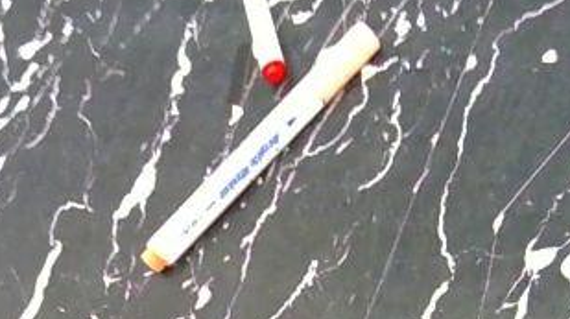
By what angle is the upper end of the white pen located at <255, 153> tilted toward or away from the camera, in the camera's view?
3° away from the camera

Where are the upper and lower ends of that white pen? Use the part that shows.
<371, 31> and <149, 265>

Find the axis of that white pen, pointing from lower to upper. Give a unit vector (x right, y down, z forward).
(0.70, -0.71, 0.08)

